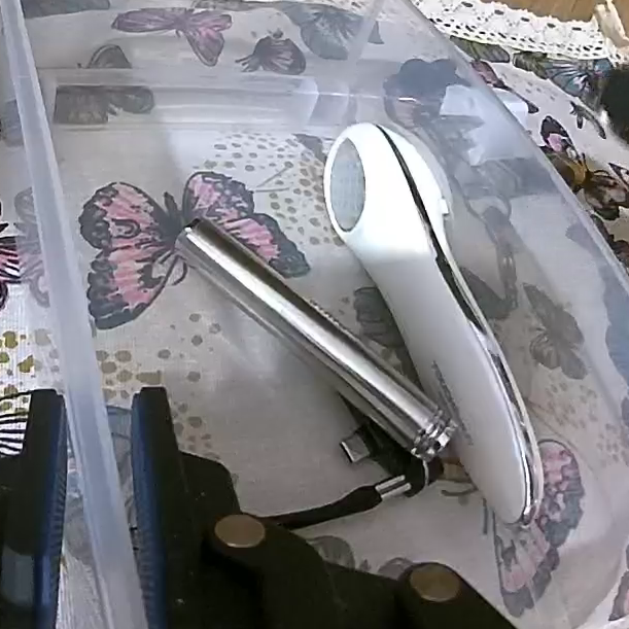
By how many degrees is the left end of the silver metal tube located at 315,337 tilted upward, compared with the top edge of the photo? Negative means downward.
40

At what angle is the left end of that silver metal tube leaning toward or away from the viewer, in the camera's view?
Away by 6 deg

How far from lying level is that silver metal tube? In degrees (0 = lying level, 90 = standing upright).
3 deg

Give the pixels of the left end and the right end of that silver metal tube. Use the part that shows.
183,230 and 443,447

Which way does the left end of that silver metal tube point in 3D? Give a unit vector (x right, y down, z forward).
[-0.77, -0.62, 0.13]

